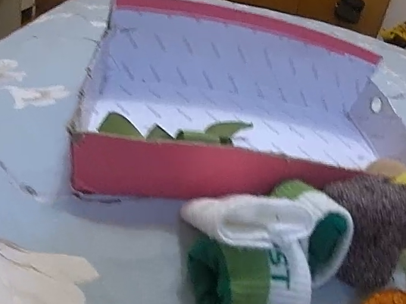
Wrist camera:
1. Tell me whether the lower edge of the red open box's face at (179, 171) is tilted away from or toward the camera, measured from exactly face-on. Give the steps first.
Normal (right, down, forward): [0.06, 0.62, -0.78]
Result: Away from the camera.
